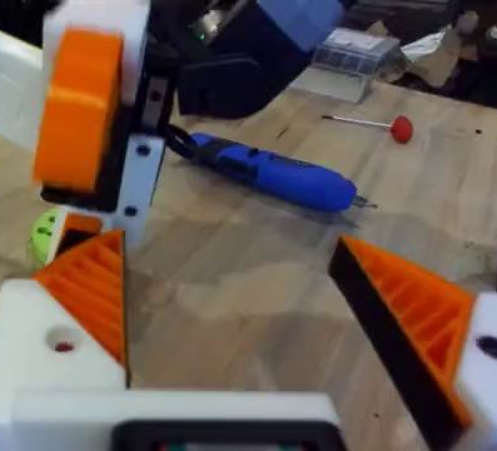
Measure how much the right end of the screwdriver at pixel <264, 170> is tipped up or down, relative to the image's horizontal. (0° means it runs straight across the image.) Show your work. Ends: right <375, 209>; left <166, 135>
Result: Down by 19°.
